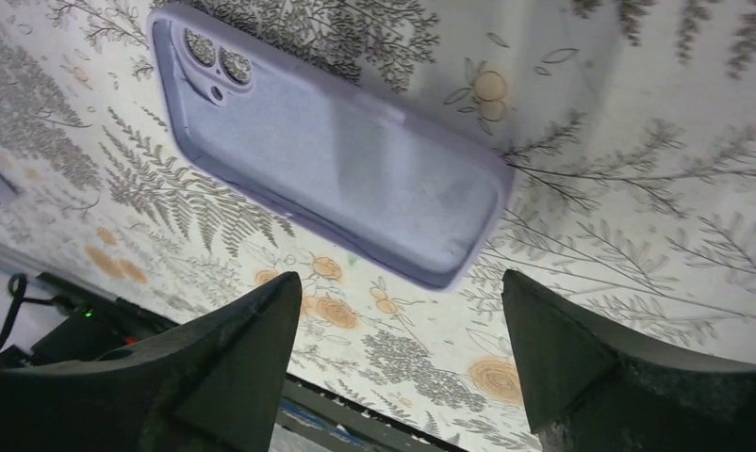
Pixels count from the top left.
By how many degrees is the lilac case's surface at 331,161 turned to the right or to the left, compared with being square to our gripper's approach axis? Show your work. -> Normal (right, down, forward): (-0.44, 0.60, -0.67)
Fingers: (0.04, -0.76, 0.65)
Result: Left by 24 deg.
